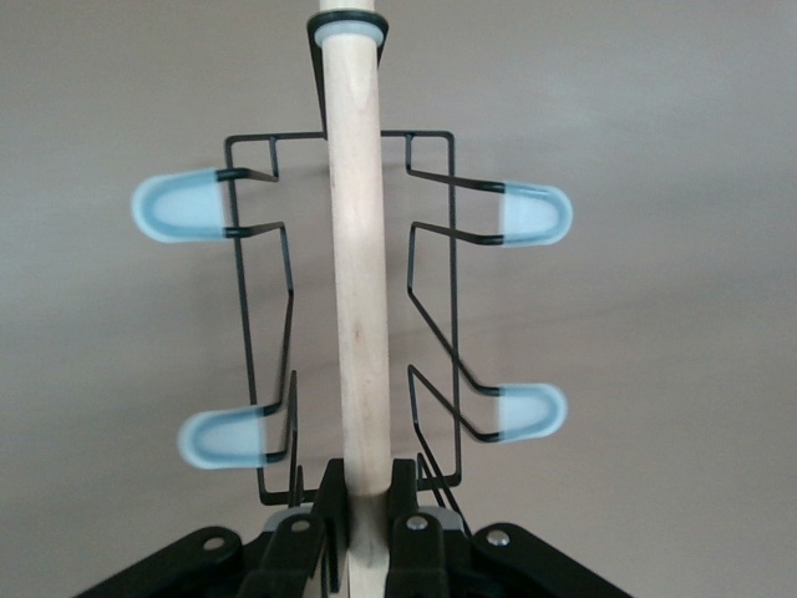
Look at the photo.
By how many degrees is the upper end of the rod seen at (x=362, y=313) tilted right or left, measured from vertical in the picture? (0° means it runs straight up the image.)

left by 2°

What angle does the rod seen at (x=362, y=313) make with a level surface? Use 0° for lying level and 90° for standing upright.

3°

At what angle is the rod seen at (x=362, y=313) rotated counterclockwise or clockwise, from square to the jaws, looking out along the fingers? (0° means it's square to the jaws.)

counterclockwise by 1°

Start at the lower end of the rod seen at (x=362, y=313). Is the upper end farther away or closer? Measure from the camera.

closer

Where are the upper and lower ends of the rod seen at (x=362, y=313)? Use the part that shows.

(x=350, y=34) and (x=374, y=597)

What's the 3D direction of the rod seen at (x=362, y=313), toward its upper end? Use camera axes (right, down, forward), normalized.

[-0.03, -0.99, -0.13]

